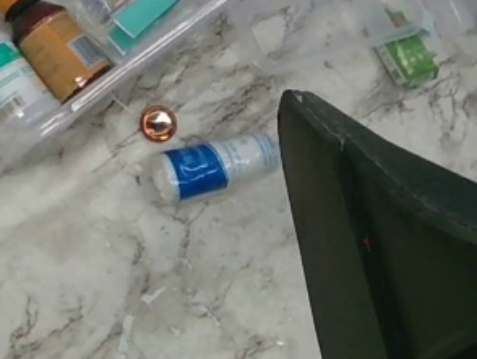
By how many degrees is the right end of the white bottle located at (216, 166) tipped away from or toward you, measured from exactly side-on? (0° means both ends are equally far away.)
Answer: 22 degrees away
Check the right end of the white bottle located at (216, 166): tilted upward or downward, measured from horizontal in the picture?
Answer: up
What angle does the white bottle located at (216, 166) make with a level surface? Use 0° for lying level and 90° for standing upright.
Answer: 2 degrees
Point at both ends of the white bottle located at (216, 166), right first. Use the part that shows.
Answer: (279, 150) and (153, 182)
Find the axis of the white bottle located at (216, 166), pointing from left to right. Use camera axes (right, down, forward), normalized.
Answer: (0.89, -0.24, 0.39)
